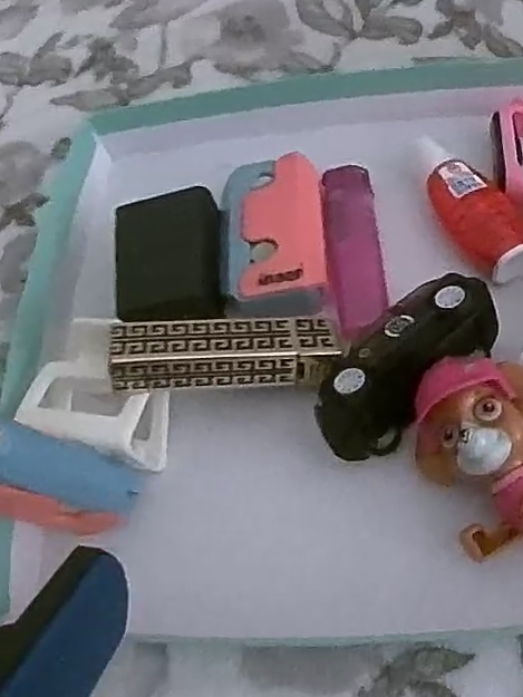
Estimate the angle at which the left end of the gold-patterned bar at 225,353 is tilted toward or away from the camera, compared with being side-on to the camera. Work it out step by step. Ends: left 108,356; right 343,351
Axis, right to left (right, down, forward): x=-1.00, y=0.02, z=-0.08
Result: toward by 1°
